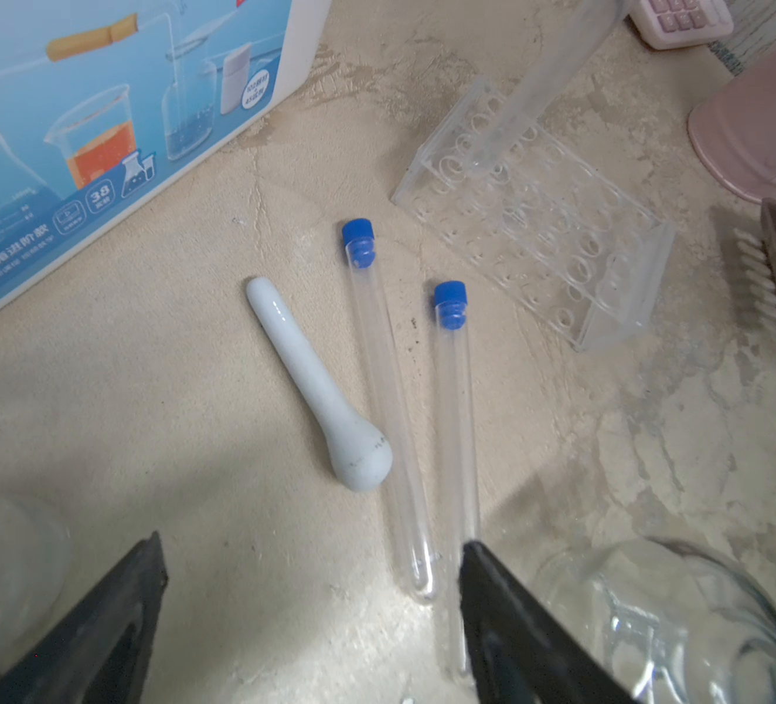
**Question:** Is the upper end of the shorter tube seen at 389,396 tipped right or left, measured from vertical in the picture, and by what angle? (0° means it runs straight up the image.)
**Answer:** left by 11°

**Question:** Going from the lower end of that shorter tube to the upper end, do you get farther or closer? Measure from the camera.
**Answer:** farther

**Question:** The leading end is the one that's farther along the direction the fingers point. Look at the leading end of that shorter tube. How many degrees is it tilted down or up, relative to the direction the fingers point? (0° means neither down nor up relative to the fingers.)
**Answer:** up by 47°

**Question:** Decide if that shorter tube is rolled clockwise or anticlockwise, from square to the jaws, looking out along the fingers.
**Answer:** anticlockwise

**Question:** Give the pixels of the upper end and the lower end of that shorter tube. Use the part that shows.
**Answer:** 354,220 and 428,600

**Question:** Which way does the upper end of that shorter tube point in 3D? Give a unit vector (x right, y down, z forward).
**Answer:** [-0.20, -0.96, 0.22]

